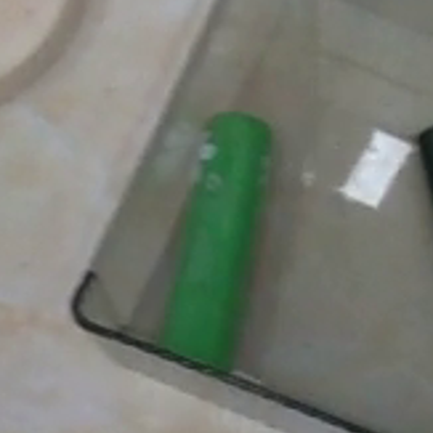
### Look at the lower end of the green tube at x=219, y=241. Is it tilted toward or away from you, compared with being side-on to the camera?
toward

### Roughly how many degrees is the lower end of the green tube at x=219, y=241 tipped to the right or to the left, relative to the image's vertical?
left by 12°

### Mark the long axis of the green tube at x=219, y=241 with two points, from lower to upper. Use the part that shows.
x=192, y=364 and x=246, y=114

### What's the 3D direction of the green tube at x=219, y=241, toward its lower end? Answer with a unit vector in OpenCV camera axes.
x=-0.20, y=0.94, z=-0.26

